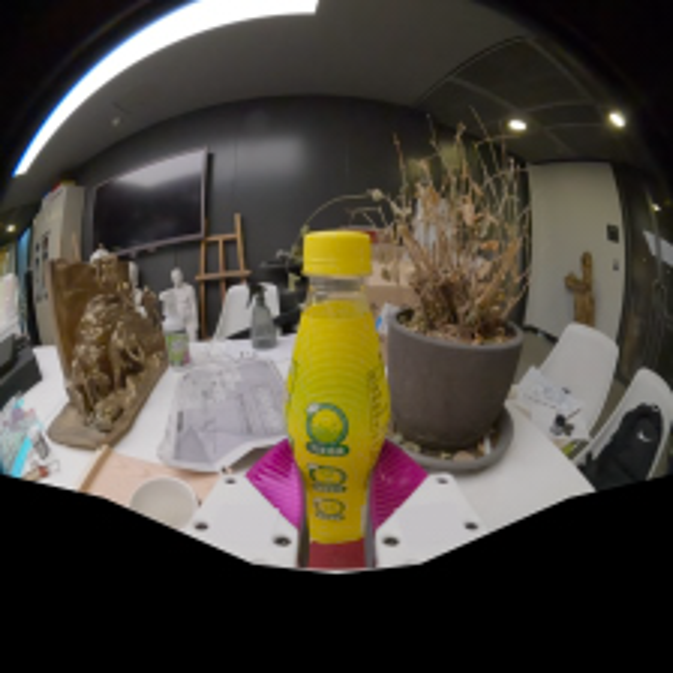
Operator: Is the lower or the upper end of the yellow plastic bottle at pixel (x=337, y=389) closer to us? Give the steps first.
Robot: Ends: lower (x=334, y=542); upper (x=339, y=232)
Axis, upper to lower (right, down, forward): [-0.01, 0.99, 0.15]
Result: The upper end
